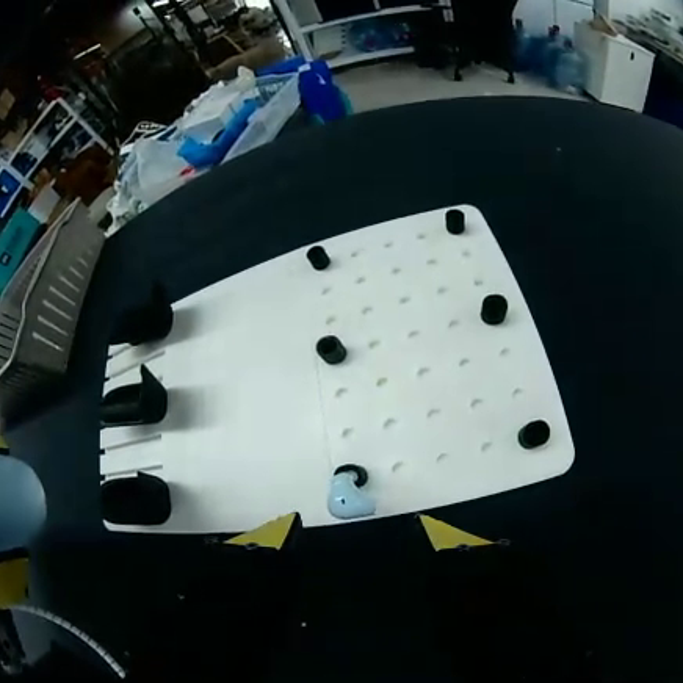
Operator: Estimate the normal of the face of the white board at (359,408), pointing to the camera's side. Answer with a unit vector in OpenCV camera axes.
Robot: [-0.30, -0.40, -0.87]
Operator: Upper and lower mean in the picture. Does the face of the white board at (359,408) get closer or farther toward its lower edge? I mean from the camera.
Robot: closer
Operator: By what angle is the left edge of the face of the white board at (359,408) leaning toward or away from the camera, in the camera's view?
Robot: away by 15 deg
